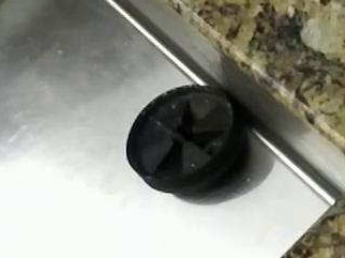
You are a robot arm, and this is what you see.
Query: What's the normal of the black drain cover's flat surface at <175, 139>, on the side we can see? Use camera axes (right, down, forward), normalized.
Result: x=-0.43, y=-0.47, z=-0.77
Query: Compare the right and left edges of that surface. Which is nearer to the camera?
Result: right
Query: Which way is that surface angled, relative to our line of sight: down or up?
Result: up
